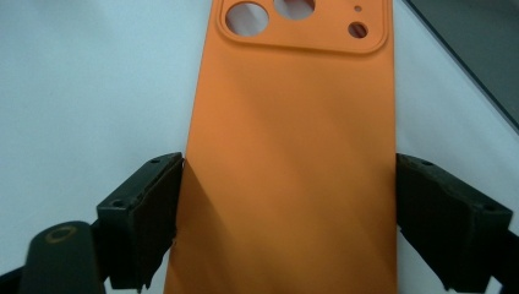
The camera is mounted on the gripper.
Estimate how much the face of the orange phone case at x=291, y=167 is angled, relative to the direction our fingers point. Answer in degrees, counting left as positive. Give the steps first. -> Normal (right, down, forward): [-0.03, -0.19, -0.98]
Fingers: [-0.01, -0.31, 0.95]
Result: 2
